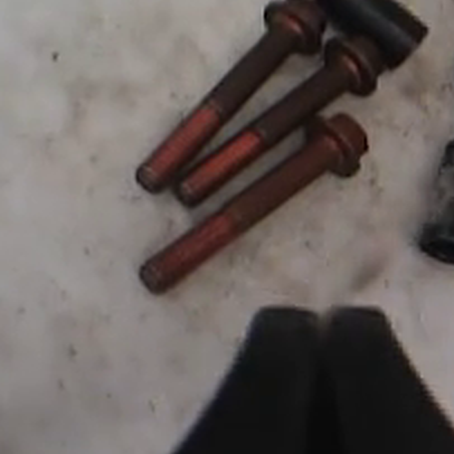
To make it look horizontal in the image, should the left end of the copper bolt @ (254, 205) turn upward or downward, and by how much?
turn it 37 degrees up
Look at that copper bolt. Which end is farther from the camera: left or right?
right
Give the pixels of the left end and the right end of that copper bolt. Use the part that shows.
(146, 287) and (359, 125)
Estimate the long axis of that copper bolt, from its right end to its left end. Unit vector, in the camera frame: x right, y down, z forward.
(-0.74, 0.56, -0.37)
